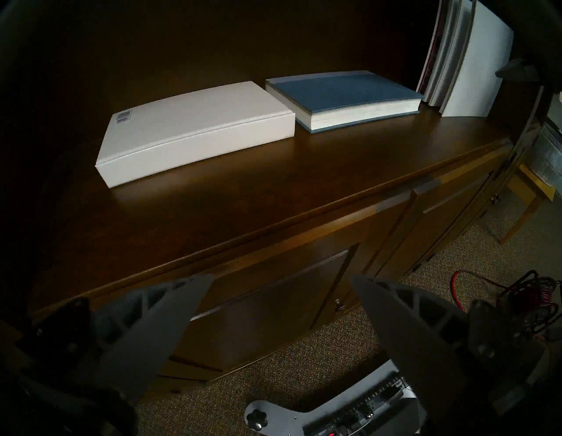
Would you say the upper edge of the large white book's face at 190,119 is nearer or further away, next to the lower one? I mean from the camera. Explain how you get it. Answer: Normal (right, down, forward): (0.01, -0.64, -0.77)
Result: Further away
